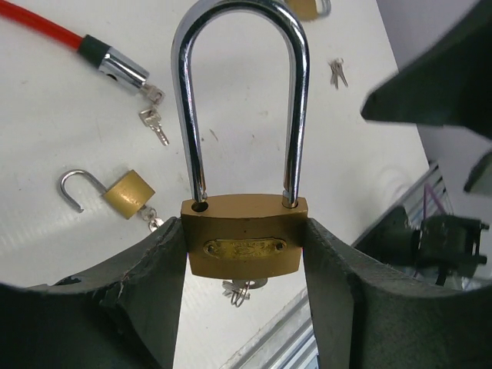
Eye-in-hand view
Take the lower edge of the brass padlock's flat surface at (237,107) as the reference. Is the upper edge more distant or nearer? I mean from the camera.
more distant

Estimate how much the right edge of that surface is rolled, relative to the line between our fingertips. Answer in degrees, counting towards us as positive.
-36

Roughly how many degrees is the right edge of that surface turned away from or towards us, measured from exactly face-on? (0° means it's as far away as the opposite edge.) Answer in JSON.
{"direction": "away", "degrees": 35}

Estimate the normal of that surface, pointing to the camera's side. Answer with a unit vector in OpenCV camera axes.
x=0.57, y=-0.11, z=-0.81

